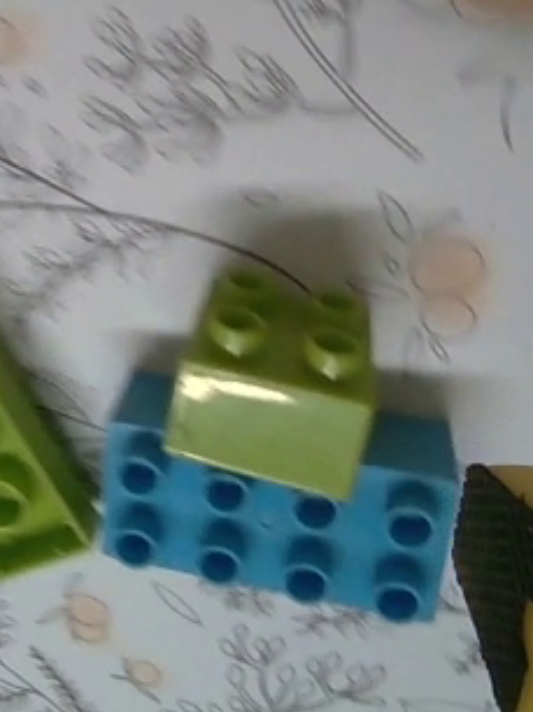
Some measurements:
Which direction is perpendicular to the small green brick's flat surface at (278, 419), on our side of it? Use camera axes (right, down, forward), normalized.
x=-0.10, y=0.48, z=-0.87
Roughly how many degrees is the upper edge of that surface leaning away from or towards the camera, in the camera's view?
32° towards
